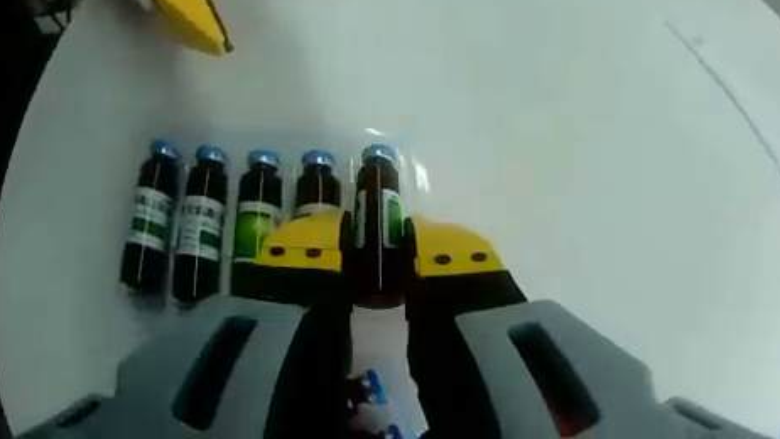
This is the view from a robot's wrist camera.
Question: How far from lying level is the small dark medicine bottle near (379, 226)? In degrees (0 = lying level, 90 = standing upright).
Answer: 8 degrees

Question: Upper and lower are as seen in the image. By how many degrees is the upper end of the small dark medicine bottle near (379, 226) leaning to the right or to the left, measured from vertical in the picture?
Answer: 0 degrees

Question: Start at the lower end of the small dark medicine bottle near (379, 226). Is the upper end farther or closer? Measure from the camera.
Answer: farther

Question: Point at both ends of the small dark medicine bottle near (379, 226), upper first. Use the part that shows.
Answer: (379, 146) and (379, 306)

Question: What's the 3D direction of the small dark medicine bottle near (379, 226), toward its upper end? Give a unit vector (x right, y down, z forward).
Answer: x=-0.01, y=-0.89, z=0.46

